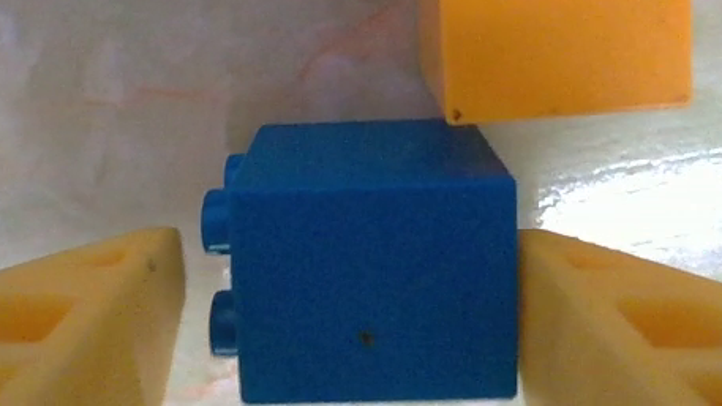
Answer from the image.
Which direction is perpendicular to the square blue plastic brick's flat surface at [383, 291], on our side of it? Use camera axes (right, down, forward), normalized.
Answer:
[0.05, 0.34, -0.94]
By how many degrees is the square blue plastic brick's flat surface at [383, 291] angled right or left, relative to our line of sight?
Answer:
Right by 5 degrees.
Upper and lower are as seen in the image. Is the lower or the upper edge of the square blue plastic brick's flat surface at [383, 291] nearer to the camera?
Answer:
Upper.
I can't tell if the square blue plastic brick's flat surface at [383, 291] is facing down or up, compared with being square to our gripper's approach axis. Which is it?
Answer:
Up.
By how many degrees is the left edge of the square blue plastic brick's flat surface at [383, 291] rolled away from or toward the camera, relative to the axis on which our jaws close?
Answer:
Toward by 2 degrees.
